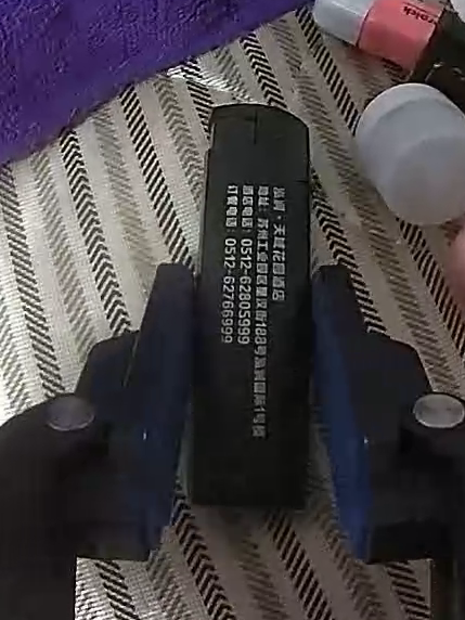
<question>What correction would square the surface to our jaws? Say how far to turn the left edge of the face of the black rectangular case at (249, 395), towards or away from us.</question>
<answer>turn it 4° away from us</answer>
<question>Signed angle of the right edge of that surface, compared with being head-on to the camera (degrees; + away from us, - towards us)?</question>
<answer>5</answer>
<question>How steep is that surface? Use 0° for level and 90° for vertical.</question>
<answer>9°</answer>
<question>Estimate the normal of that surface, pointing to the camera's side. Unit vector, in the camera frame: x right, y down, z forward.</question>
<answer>[0.05, -0.13, -0.99]</answer>
